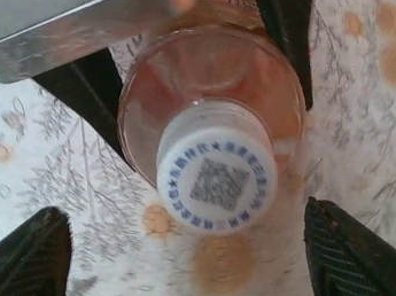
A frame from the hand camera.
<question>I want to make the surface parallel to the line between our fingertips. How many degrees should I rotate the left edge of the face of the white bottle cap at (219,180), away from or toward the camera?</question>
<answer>Turn it 2 deg away from the camera</answer>
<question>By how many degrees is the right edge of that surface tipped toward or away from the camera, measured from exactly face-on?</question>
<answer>7 deg away</answer>
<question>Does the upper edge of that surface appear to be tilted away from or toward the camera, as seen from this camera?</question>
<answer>Toward</answer>
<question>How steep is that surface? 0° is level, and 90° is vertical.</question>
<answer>28 deg</answer>
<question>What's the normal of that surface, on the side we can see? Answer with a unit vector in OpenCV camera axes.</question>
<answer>[0.06, 0.38, -0.92]</answer>
